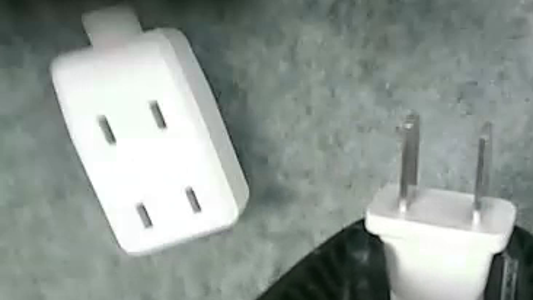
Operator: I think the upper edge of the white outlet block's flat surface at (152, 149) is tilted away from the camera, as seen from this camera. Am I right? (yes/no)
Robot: no
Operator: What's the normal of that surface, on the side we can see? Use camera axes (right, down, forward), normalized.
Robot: (-0.07, 0.24, -0.97)
